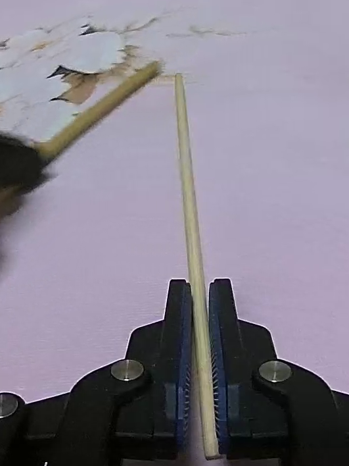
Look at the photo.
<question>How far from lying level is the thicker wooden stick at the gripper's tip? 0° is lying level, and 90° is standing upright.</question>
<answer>3 degrees</answer>
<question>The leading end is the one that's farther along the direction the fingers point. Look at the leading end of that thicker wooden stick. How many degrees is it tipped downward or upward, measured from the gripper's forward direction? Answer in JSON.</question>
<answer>{"direction": "up", "degrees": 30}</answer>
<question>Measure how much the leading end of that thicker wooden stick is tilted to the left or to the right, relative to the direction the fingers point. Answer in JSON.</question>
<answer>{"direction": "left", "degrees": 4}</answer>
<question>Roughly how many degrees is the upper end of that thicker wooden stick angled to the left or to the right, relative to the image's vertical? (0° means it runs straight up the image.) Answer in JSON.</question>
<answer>{"direction": "left", "degrees": 5}</answer>
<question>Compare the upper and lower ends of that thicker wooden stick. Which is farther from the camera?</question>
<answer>upper</answer>
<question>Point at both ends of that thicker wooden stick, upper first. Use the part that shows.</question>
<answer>(179, 73) and (210, 459)</answer>
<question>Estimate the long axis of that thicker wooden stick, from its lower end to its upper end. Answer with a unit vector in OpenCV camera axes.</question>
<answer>x=-0.03, y=-0.78, z=0.63</answer>
